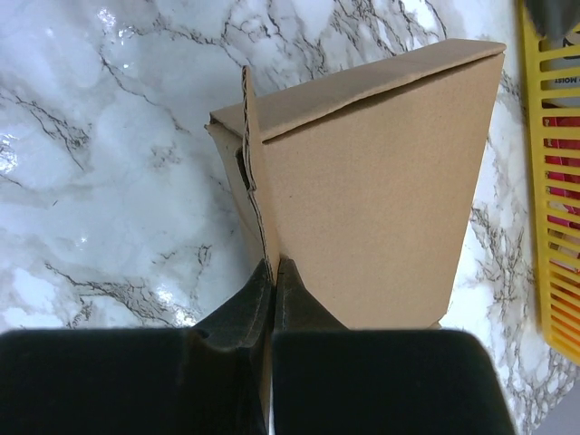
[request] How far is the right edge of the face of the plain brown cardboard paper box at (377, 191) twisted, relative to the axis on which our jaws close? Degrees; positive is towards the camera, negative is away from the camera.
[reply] -32
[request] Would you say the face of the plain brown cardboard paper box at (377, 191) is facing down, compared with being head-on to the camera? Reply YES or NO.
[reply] YES
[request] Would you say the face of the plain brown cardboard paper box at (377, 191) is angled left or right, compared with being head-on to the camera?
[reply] Right
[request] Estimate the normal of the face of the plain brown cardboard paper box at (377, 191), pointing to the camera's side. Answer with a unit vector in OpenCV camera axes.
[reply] (0.52, 0.45, -0.72)
